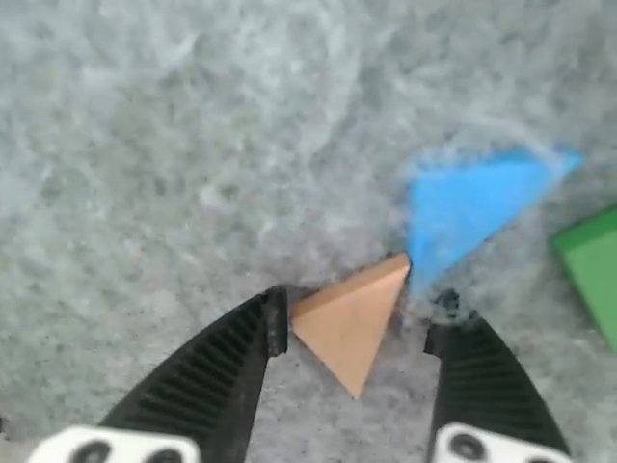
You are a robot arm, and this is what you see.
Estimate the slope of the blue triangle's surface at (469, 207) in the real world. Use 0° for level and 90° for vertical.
9 degrees.
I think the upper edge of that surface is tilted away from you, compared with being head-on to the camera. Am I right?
No.
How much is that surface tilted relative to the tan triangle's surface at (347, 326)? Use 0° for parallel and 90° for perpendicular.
9 degrees.
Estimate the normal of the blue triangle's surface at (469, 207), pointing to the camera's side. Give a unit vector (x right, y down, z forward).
[-0.25, 0.52, -0.82]
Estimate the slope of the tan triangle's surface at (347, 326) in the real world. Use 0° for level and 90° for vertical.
4 degrees.
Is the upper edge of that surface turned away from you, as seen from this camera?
No.
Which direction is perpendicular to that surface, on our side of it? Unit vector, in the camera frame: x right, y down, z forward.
[-0.15, 0.43, -0.89]
